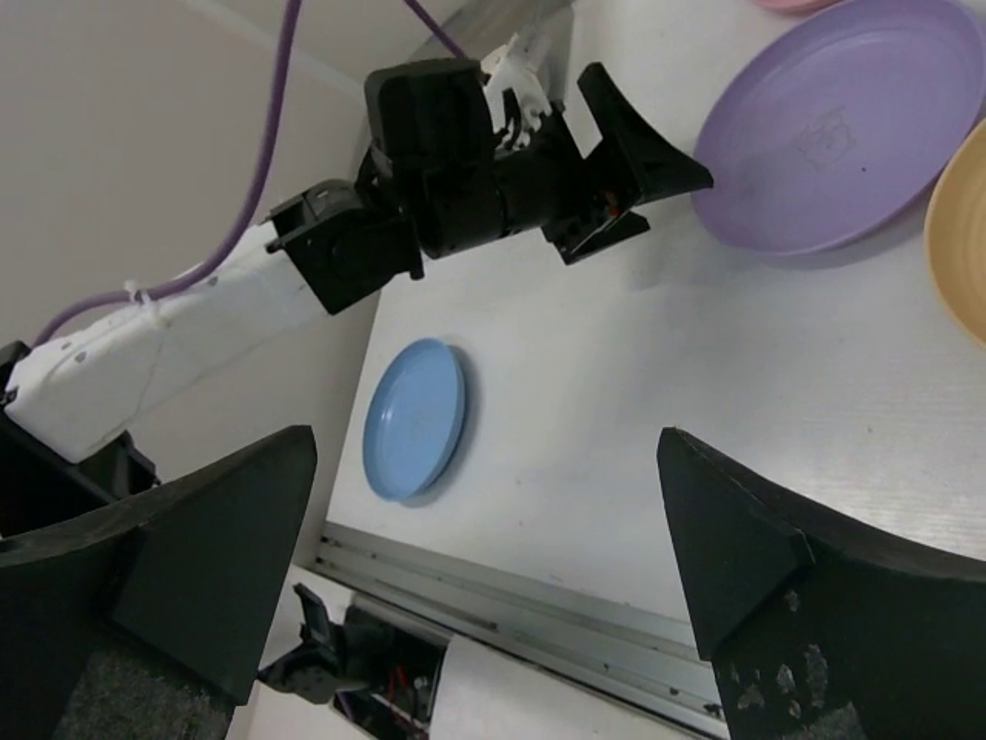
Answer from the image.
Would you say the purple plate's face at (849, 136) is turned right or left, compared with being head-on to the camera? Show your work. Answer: Normal (right, down, forward): x=-0.75, y=-0.28, z=-0.59
Result: left
